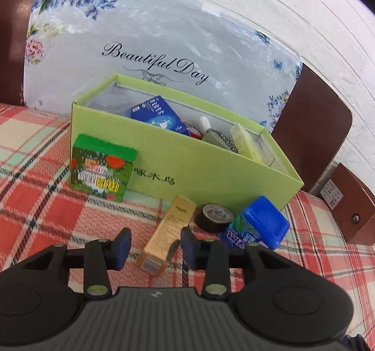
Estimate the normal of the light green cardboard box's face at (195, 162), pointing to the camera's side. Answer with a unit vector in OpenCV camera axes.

(0.02, 0.64, -0.77)

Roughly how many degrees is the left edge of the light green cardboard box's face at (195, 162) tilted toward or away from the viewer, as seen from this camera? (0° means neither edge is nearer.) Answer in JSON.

{"direction": "toward", "degrees": 4}

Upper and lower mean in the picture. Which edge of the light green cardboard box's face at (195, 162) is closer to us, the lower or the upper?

The upper edge

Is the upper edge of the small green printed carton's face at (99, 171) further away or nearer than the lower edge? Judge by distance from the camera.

Nearer

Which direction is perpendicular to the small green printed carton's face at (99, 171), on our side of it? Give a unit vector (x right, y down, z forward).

(0.07, 0.65, -0.75)

